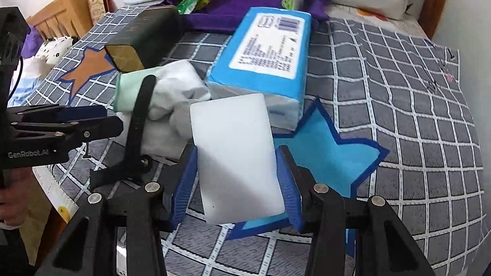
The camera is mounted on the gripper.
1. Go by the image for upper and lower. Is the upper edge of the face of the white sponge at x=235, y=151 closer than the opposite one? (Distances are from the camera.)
no
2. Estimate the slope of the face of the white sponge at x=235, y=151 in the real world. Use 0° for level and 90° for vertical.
14 degrees
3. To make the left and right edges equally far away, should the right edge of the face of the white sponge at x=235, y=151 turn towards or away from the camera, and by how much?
turn it away from the camera by 5 degrees
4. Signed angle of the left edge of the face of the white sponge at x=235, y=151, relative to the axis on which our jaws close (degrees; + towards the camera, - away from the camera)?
-5
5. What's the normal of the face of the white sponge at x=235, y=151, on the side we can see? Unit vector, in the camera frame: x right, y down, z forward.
x=-0.04, y=-0.25, z=-0.97
